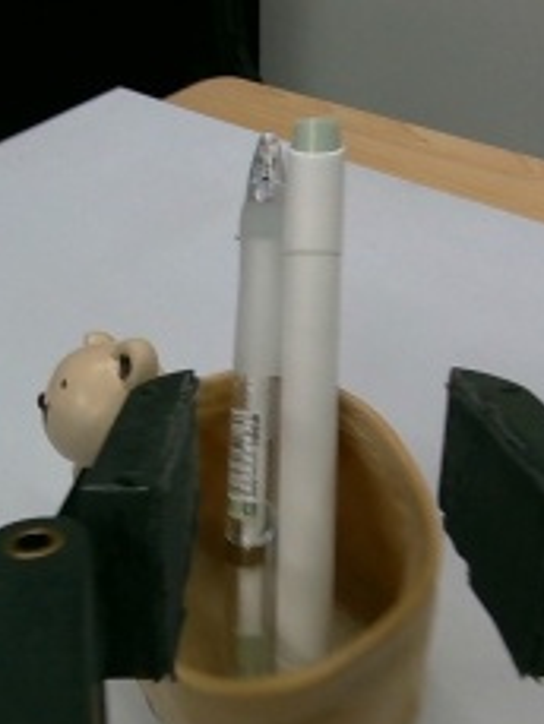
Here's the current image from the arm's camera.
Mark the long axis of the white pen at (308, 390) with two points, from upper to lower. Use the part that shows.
(312, 118) and (303, 666)

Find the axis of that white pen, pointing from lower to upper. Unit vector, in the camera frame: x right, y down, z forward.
[0.01, -1.00, -0.02]

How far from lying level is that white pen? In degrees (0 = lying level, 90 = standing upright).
48 degrees.

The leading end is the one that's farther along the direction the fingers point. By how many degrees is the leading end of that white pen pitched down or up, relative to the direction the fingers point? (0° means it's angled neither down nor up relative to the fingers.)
75 degrees up.

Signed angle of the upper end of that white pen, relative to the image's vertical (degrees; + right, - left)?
1

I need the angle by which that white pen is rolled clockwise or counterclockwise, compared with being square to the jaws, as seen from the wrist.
0 degrees.

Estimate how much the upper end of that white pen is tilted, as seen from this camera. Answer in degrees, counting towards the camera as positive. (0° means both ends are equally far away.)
4

